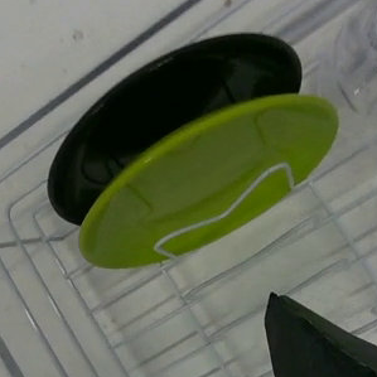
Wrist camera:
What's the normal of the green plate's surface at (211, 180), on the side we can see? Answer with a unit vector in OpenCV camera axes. x=0.43, y=0.75, z=-0.50
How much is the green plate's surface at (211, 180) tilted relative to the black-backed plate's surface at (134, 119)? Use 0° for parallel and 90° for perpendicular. 2 deg
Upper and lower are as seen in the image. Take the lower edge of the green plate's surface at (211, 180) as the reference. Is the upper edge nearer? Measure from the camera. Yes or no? yes
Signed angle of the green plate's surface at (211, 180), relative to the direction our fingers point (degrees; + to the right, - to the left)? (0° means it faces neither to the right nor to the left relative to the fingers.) 23
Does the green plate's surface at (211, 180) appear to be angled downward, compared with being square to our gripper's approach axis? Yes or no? yes
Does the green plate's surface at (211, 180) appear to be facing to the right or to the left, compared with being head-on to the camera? to the right
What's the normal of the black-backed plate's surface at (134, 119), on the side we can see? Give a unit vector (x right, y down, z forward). x=0.41, y=0.74, z=-0.54
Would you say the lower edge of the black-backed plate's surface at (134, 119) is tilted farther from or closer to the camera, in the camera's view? farther from the camera
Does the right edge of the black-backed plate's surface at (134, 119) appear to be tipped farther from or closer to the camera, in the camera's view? farther from the camera
